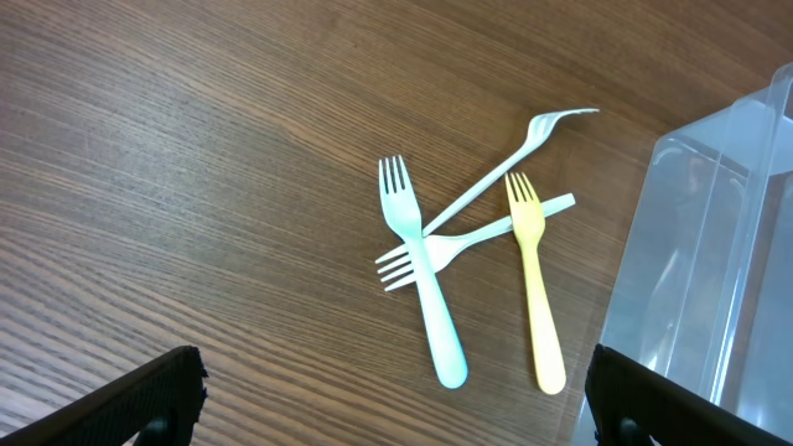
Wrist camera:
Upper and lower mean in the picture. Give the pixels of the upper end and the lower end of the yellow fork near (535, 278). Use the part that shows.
(519, 172) and (551, 394)
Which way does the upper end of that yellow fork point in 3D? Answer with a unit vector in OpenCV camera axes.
(-0.12, -0.99, 0.08)
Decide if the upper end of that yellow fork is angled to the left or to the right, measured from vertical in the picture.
Left
